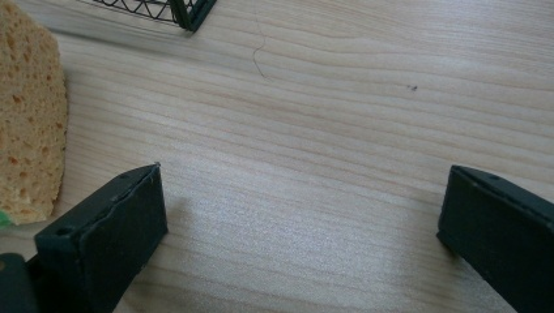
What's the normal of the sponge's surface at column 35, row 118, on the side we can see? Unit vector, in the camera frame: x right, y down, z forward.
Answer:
[0.97, -0.20, 0.16]
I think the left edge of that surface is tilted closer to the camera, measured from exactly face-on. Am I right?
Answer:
yes
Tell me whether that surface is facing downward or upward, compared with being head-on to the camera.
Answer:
upward
